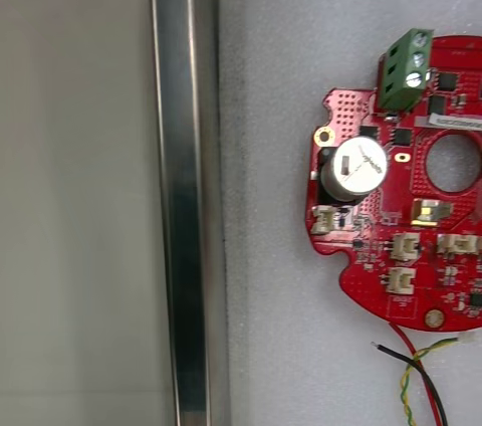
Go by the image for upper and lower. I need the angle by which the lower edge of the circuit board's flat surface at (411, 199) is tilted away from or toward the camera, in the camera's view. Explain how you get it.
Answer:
Normal (right, down, forward): (0.00, -0.11, -0.99)
Result: Toward by 7 deg.
